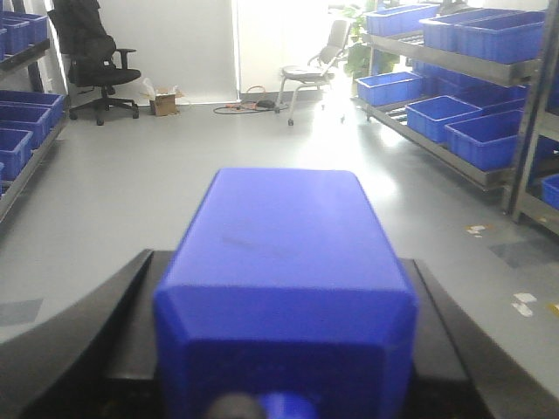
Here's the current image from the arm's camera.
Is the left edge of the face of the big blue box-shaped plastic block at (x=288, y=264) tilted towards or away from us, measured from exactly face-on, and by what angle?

Towards by 3 degrees.

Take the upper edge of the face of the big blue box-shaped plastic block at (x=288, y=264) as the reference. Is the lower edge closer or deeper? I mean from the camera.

Closer.

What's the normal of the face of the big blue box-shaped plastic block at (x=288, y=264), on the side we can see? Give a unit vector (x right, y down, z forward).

[0.02, -0.87, -0.49]

